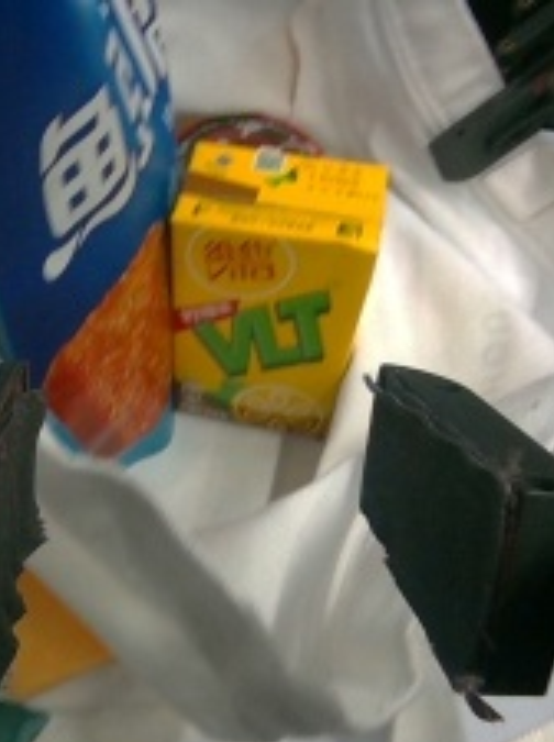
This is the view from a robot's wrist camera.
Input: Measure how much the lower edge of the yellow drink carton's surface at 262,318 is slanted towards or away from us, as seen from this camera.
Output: away from us by 46 degrees
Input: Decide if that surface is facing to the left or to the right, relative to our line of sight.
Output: to the left
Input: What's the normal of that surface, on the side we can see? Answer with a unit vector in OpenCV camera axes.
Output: x=-0.16, y=0.76, z=-0.63
